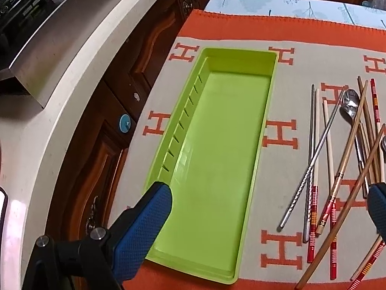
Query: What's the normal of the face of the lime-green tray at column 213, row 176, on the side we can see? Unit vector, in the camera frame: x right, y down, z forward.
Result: [-0.27, -0.45, -0.85]
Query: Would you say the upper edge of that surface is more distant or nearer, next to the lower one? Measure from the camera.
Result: More distant.
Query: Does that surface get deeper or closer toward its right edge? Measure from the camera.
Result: Closer.
